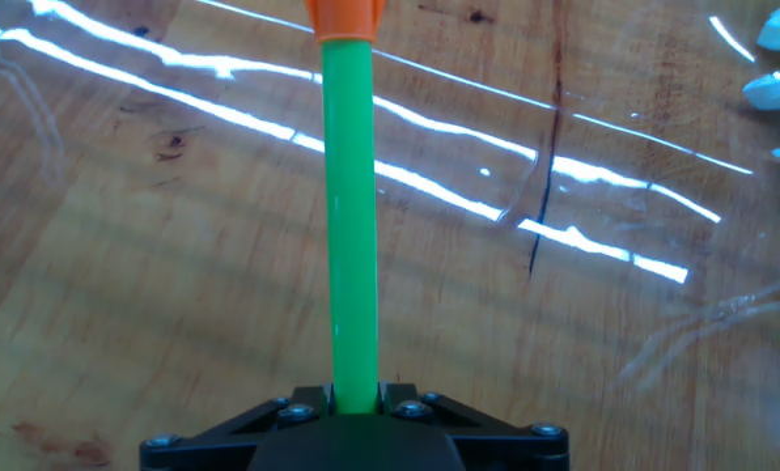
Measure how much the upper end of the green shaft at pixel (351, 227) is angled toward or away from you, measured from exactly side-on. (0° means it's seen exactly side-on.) 5 degrees toward.
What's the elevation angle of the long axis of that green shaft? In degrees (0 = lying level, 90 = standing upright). 28 degrees.
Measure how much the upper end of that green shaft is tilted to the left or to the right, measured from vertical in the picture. 2 degrees left.
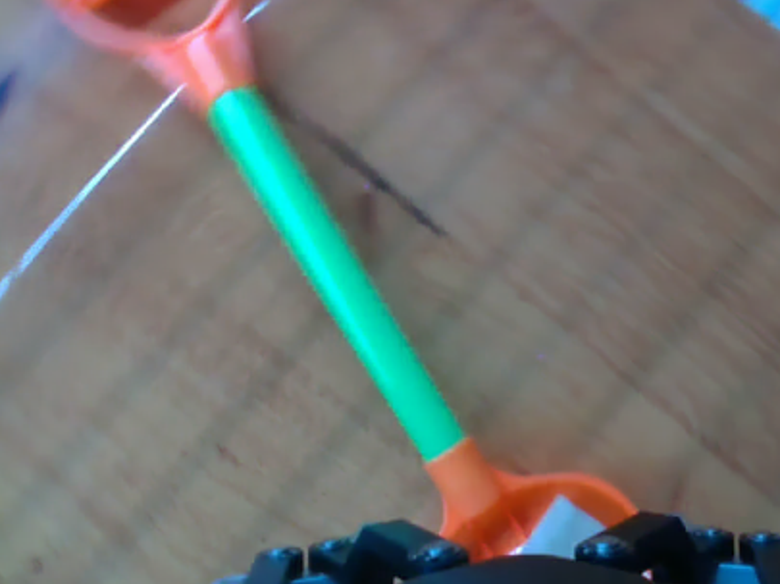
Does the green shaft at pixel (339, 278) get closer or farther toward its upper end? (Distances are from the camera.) Farther.
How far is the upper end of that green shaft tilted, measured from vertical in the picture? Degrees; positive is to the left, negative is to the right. 32
